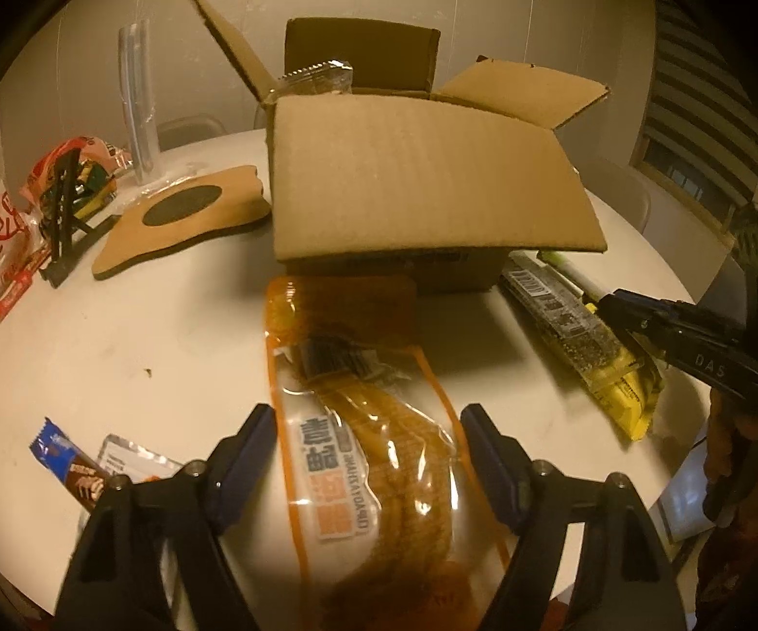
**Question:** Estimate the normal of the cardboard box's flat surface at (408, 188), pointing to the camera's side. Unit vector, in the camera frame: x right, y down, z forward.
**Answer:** (0.19, -0.20, -0.96)

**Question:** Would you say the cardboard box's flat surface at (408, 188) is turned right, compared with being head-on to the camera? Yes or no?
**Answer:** yes

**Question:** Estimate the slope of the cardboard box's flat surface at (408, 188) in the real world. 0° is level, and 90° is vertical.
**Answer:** 32 degrees

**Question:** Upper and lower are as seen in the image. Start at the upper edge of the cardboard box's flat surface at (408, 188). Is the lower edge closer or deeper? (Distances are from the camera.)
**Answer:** closer

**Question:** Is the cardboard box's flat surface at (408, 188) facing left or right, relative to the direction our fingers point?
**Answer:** right

